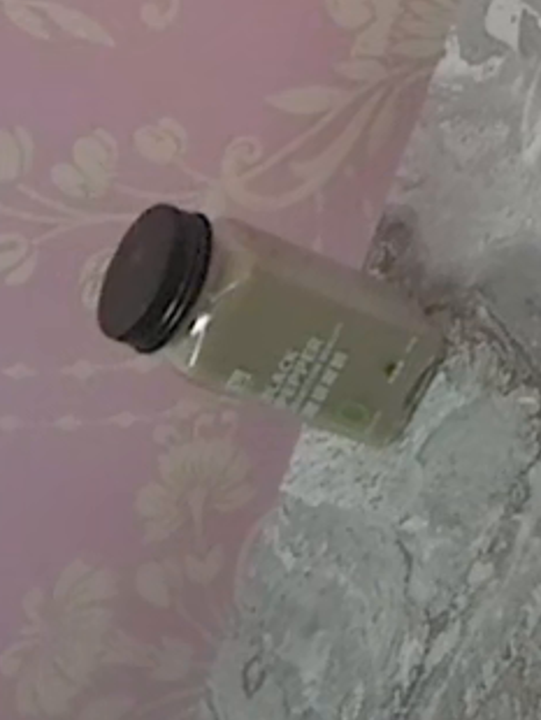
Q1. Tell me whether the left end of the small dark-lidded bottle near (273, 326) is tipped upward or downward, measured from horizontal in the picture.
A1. up

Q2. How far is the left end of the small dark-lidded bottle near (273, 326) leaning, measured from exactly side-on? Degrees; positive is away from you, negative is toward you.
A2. -26

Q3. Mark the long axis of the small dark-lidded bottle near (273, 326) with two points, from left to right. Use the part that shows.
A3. (113, 255) and (427, 395)

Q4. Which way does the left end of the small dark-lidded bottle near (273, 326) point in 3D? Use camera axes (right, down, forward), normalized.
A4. x=-0.82, y=-0.37, z=-0.44

